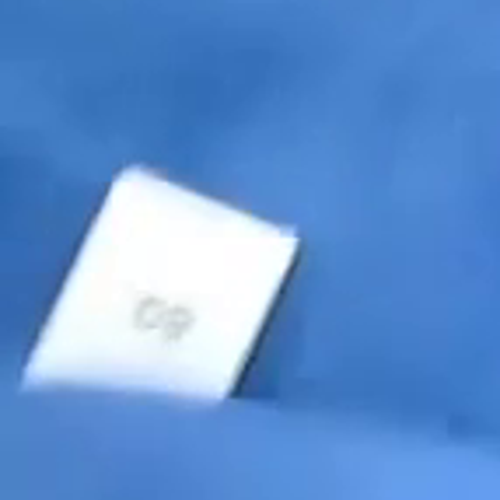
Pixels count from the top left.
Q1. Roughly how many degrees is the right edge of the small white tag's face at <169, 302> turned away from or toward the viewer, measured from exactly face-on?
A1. 18° toward.

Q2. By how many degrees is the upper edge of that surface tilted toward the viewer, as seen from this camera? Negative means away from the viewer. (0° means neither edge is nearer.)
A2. 6

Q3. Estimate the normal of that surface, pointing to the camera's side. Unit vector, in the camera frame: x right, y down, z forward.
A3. (-0.28, 0.07, -0.96)

